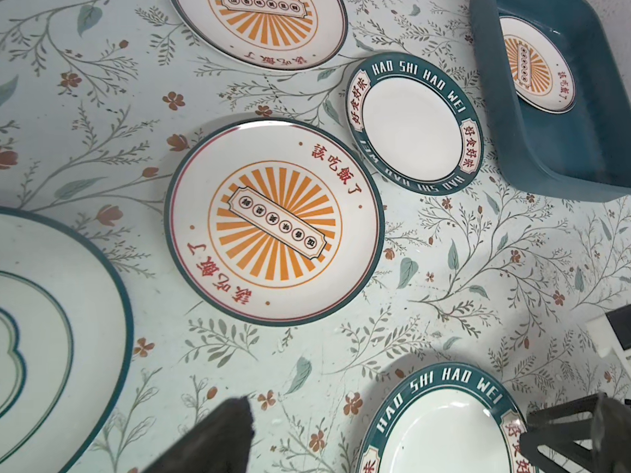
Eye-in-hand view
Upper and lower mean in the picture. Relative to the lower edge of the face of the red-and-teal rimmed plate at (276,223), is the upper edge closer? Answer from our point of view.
Nope.

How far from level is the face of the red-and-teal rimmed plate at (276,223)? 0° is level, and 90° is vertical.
1°.

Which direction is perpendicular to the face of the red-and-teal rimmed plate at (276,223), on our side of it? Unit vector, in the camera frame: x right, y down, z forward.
[0.21, -0.32, -0.92]

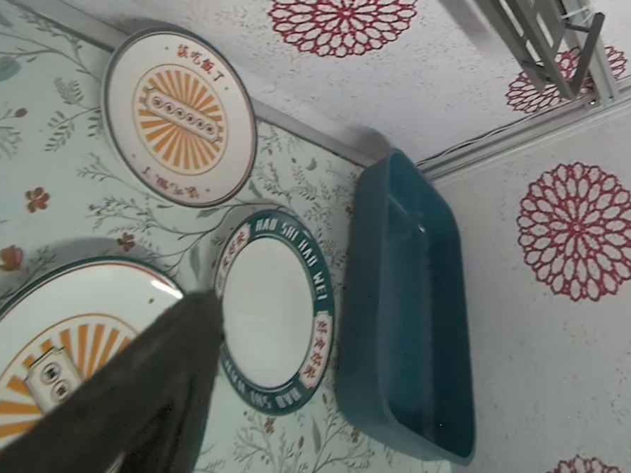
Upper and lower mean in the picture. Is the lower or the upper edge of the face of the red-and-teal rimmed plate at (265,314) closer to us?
Lower.

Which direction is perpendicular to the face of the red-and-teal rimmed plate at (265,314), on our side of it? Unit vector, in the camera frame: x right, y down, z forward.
[0.78, -0.22, -0.59]

